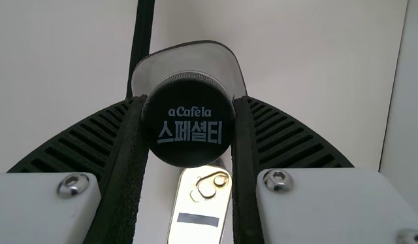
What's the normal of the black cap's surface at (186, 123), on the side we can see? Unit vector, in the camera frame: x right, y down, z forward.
[-0.01, 0.25, -0.97]

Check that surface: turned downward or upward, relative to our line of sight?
Downward

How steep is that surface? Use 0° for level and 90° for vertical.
5°

